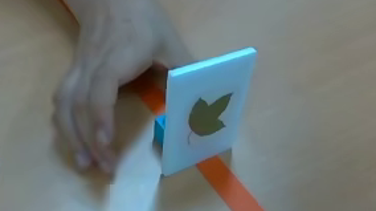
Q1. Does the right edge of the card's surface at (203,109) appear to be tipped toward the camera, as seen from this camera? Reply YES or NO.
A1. NO

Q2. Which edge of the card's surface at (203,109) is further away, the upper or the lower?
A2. the lower edge

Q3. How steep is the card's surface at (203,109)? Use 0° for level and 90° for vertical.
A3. 85°

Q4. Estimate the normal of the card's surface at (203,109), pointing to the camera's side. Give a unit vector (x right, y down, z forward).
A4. x=0.50, y=0.62, z=-0.60

